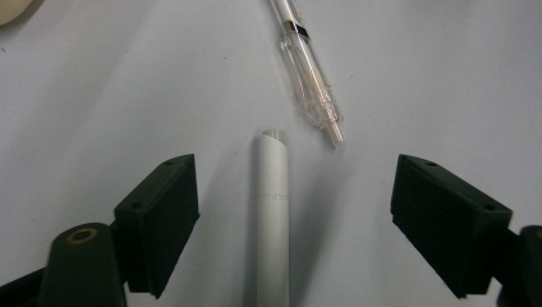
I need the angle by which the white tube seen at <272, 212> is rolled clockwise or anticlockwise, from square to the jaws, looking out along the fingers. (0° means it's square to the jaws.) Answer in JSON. {"direction": "none", "degrees": 0}
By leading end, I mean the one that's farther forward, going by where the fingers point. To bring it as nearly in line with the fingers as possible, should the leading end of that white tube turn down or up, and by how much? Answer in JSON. {"turn": "down", "degrees": 62}
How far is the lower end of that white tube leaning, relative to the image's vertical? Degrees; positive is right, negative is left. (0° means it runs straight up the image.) 0
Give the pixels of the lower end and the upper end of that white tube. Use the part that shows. <271, 306> and <272, 129>
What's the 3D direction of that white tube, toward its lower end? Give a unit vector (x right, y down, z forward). [-0.01, 0.98, -0.18]
